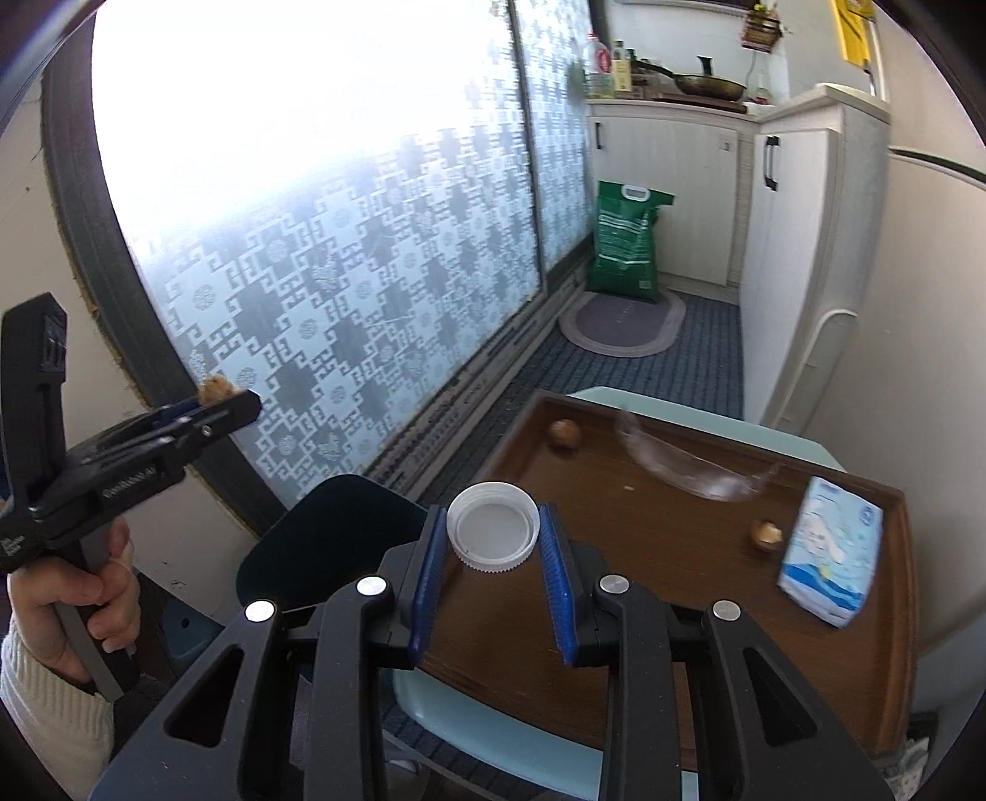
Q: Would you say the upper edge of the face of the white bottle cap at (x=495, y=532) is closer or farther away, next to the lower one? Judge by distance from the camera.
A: farther away
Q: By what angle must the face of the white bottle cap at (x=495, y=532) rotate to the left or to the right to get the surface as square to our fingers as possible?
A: turn it right by 8°
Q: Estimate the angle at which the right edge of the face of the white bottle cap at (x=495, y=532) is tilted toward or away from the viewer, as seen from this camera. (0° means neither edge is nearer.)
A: toward by 5°
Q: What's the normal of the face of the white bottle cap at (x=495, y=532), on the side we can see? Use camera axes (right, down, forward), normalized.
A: x=-0.09, y=-0.52, z=-0.85
